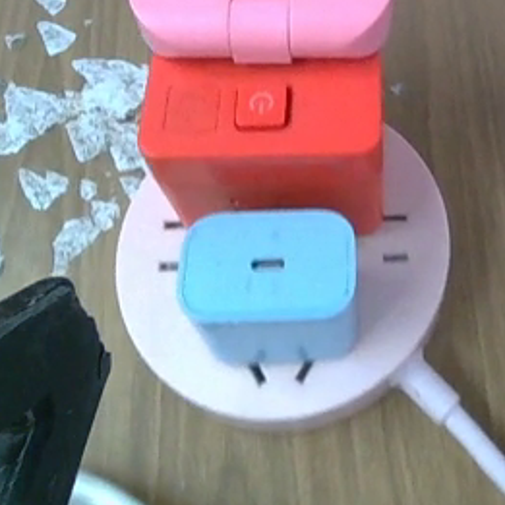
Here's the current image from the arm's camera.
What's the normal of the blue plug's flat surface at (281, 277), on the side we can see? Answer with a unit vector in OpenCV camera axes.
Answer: [-0.11, -0.31, -0.94]
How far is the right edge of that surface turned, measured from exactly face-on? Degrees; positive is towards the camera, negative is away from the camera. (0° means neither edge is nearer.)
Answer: 5
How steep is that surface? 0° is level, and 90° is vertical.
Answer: 2 deg
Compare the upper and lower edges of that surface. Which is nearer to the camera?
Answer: the lower edge
